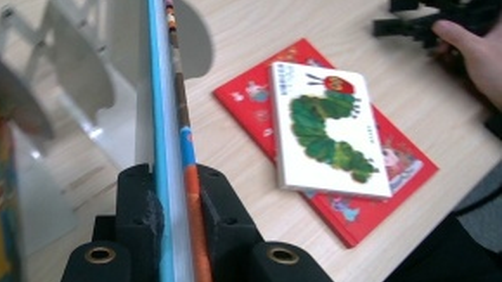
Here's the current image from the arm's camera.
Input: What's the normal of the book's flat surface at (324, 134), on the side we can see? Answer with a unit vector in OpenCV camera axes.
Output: x=0.36, y=-0.48, z=-0.80
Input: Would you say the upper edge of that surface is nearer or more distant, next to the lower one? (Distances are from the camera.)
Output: More distant
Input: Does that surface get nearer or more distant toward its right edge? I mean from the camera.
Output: More distant
